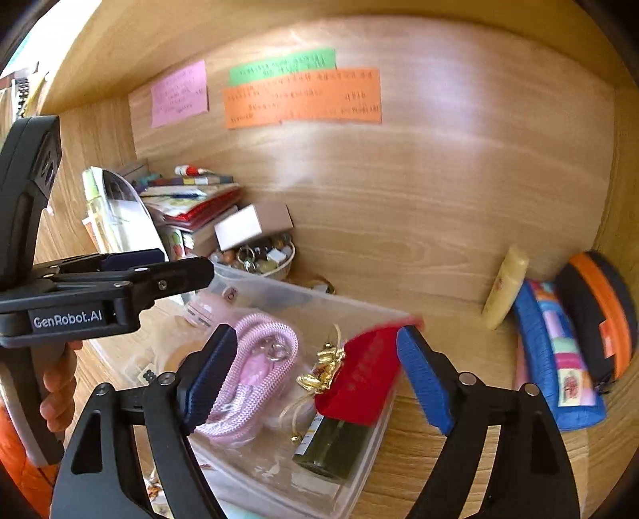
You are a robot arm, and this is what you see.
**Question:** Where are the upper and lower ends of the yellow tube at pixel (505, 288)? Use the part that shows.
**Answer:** (520, 247) and (486, 327)

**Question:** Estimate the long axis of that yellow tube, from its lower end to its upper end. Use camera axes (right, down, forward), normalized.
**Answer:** x=-0.03, y=-0.85, z=-0.52

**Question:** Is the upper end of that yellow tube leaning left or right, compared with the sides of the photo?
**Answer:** right

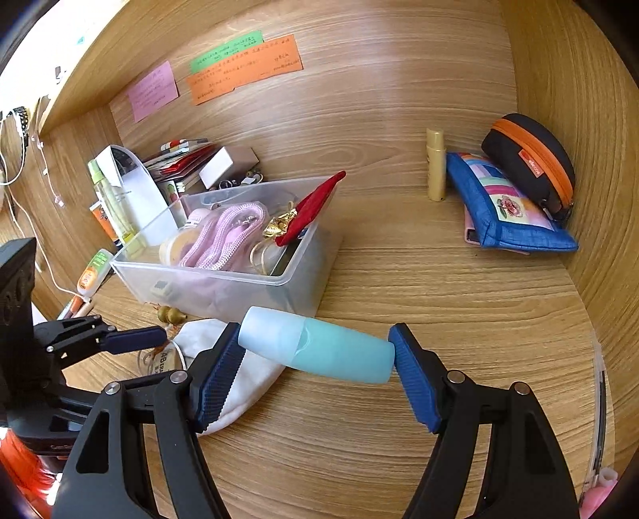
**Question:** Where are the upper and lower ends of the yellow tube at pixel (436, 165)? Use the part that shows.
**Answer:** (434, 128) and (436, 201)

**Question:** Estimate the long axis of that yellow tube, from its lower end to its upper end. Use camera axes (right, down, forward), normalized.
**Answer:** x=-0.23, y=-0.76, z=-0.61

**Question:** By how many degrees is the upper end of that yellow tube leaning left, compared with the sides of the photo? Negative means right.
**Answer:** 2

